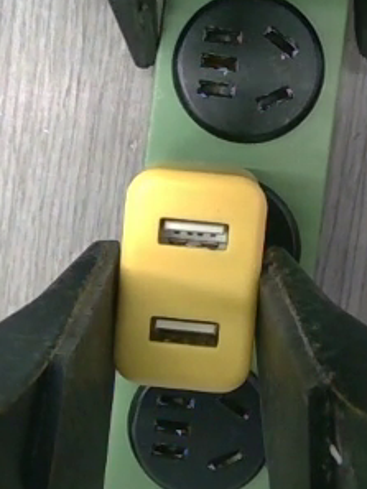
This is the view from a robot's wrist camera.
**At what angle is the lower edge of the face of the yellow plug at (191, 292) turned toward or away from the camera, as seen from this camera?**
7 degrees away

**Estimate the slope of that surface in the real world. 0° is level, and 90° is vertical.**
6 degrees

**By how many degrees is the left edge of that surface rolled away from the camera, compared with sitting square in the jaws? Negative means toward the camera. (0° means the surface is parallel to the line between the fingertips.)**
0

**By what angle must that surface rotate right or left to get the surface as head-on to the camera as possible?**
Turn it 1 degree right

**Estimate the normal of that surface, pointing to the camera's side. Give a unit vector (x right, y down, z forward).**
(-0.02, 0.05, -1.00)

